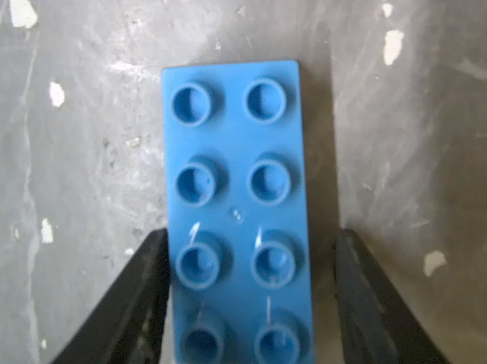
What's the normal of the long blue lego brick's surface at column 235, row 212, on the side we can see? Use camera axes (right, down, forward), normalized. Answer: [-0.05, 0.31, -0.95]
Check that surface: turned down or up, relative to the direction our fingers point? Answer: Up.
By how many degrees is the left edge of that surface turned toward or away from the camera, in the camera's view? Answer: 4 degrees away.
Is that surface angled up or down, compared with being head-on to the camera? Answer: Down.
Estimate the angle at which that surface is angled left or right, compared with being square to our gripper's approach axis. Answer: 3 degrees left.
